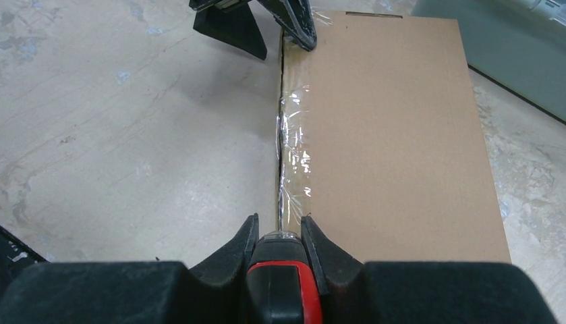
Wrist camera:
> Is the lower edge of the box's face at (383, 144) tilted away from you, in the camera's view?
No
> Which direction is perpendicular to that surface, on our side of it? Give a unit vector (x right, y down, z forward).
x=0.03, y=-0.33, z=-0.94
